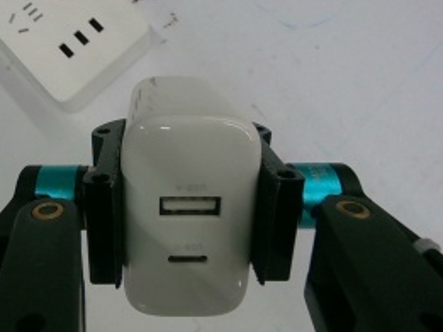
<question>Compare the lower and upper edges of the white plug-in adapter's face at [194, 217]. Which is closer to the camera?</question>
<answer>upper</answer>
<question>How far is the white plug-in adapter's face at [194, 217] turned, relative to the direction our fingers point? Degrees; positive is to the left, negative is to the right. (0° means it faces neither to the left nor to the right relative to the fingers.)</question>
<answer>0</answer>
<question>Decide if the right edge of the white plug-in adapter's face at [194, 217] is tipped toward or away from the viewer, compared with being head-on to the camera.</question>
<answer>away</answer>
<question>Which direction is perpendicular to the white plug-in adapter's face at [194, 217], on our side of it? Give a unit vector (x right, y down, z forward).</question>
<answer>(0.21, 0.37, -0.91)</answer>
